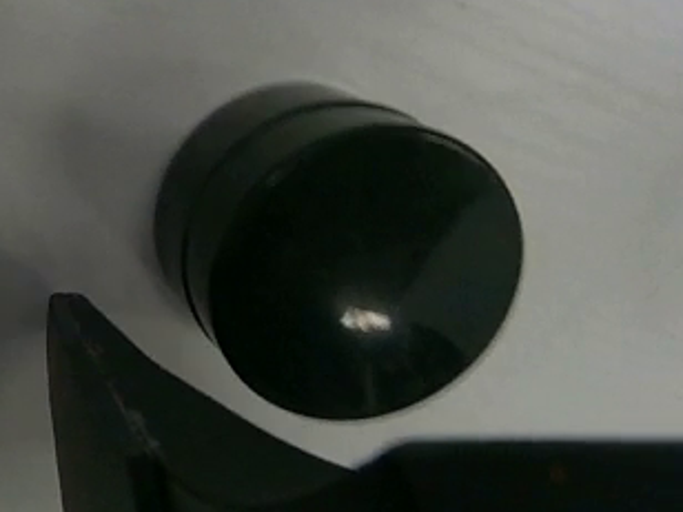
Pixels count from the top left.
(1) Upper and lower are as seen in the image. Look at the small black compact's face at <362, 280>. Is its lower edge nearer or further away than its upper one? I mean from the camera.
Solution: further away
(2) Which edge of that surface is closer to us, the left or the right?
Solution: left
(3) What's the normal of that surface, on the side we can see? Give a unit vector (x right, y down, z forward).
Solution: x=0.43, y=0.34, z=-0.84
